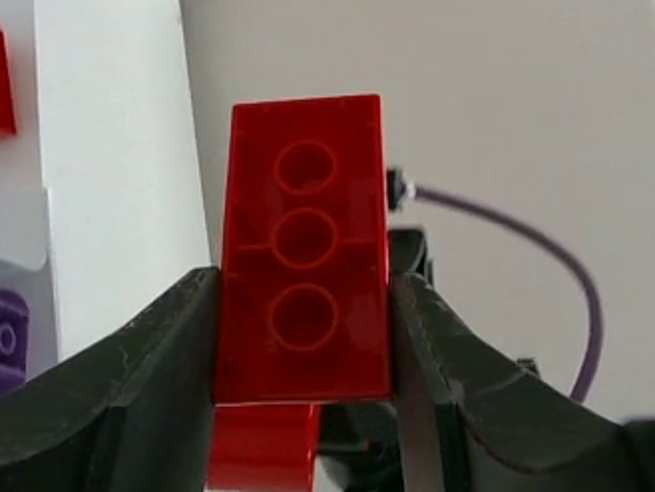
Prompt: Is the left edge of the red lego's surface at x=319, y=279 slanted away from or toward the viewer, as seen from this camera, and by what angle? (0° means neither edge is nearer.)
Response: Away from the viewer by 7 degrees.

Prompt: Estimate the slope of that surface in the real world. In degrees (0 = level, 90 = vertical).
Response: 85 degrees.

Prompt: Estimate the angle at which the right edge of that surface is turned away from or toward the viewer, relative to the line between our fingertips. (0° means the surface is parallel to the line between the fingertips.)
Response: Toward the viewer by 4 degrees.

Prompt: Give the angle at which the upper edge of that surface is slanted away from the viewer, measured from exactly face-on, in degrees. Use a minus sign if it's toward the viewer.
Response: 22

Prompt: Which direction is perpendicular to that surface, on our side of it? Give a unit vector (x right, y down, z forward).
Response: [-0.11, -0.41, -0.90]

